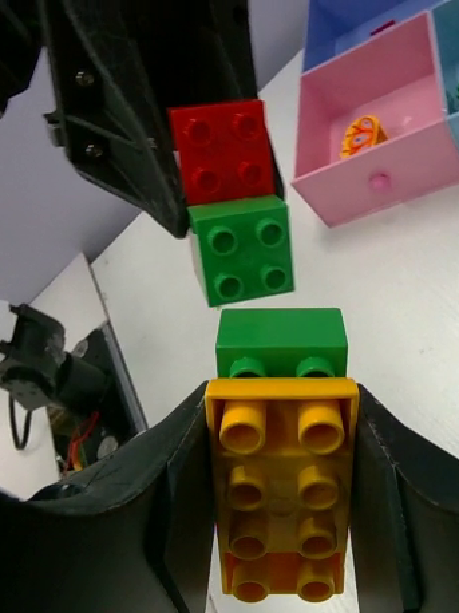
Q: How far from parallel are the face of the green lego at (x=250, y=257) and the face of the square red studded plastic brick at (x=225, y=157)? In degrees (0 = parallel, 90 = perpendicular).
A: 1 deg
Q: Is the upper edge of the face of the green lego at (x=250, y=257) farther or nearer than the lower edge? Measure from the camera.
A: Nearer
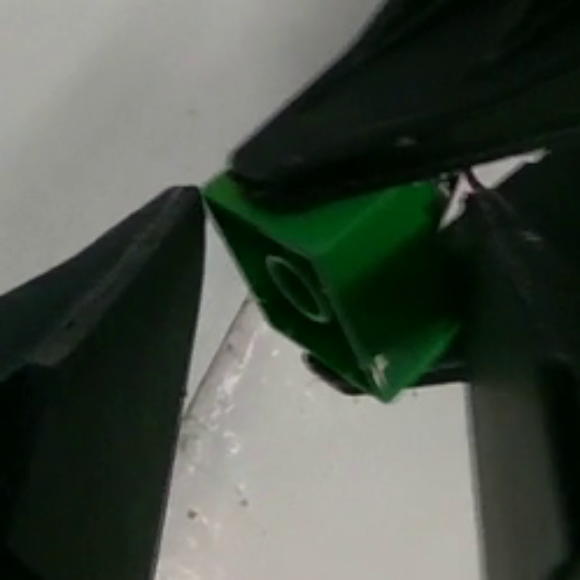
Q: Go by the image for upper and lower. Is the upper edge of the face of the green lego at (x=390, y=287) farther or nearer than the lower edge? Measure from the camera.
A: Nearer
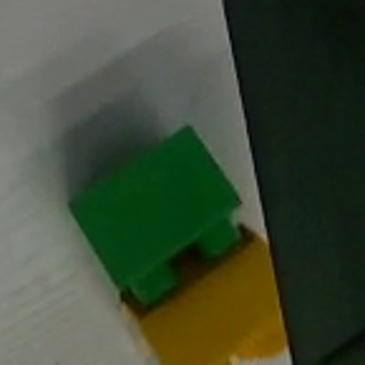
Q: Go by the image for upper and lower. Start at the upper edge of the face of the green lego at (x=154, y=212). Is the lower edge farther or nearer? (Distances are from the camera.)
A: Nearer
